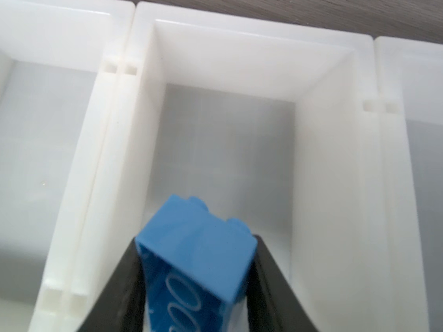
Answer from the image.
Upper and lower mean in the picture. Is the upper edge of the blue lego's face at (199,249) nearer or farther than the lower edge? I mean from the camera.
farther

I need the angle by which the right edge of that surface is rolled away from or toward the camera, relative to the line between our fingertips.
5° away

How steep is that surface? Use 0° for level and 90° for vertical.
34°

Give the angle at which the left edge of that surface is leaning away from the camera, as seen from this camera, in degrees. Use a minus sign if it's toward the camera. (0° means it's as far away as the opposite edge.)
-6

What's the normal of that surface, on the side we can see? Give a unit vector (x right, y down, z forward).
[0.14, -0.65, -0.74]

